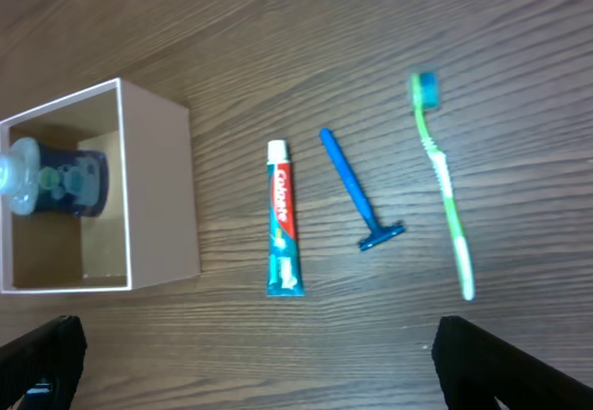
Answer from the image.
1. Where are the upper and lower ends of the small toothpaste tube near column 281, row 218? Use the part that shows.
column 277, row 140 and column 286, row 297
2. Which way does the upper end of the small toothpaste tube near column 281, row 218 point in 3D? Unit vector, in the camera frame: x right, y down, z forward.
x=-0.06, y=-1.00, z=0.02
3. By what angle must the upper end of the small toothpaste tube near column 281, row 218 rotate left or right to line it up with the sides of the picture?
Turn it right by 3°.
